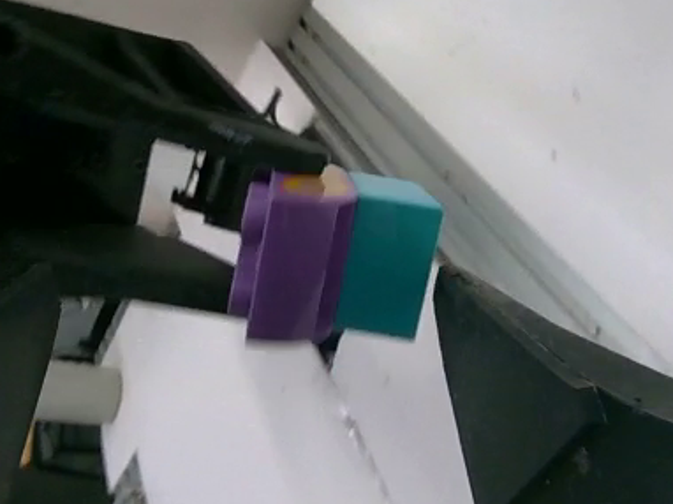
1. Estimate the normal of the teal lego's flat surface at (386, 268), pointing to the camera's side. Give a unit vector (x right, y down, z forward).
x=0.15, y=0.22, z=-0.96
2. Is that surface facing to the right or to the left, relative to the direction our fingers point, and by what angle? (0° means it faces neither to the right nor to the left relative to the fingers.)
5 degrees right
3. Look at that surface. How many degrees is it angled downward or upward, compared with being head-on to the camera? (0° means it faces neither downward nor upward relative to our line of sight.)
14 degrees down
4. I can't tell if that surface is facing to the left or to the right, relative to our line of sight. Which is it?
right
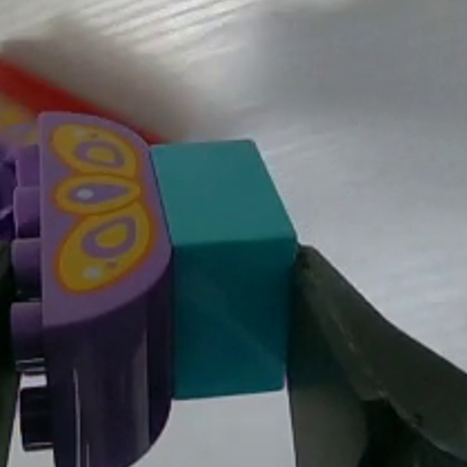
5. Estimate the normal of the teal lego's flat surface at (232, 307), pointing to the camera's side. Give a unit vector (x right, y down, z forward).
x=0.16, y=0.48, z=-0.86
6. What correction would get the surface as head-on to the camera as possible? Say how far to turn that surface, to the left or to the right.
turn it 11 degrees left
